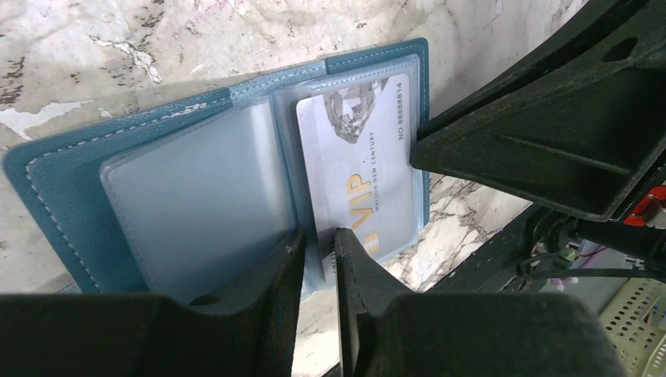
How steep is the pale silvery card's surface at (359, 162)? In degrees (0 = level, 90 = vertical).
2°
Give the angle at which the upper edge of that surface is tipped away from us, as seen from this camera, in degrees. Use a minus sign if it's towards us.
-18
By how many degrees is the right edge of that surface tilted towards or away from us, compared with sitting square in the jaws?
32° away
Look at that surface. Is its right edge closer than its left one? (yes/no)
No
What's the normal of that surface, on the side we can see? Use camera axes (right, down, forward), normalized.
x=0.54, y=0.30, z=-0.79
